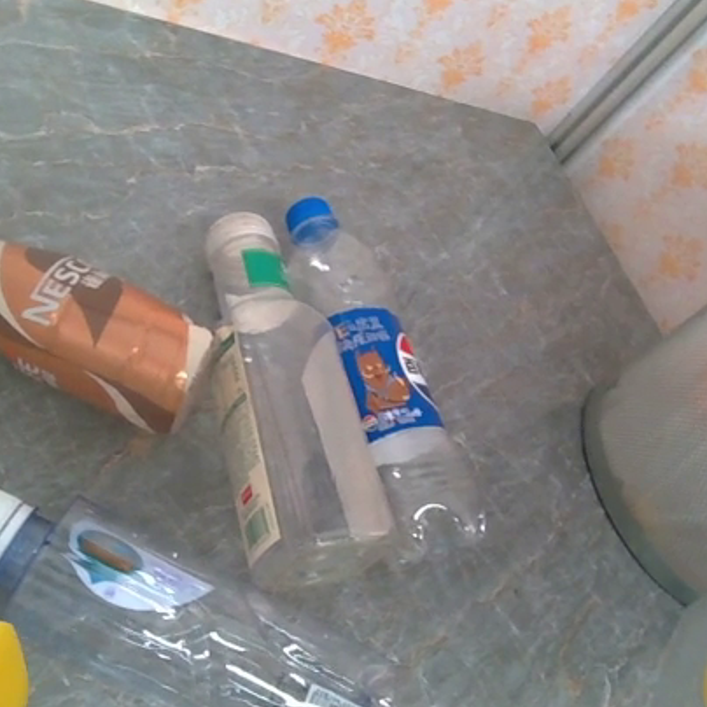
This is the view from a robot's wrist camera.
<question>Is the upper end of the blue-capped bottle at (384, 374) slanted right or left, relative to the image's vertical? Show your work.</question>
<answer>Ends: upper (309, 196); lower (457, 550)
Result: Left</answer>
